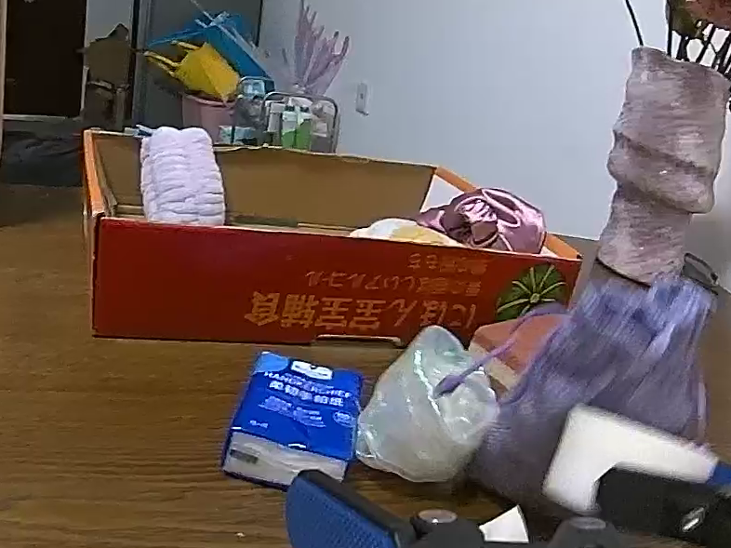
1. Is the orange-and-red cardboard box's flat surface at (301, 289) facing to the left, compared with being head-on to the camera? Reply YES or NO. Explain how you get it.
Normal (right, down, forward): (0.37, 0.44, -0.82)
Result: NO
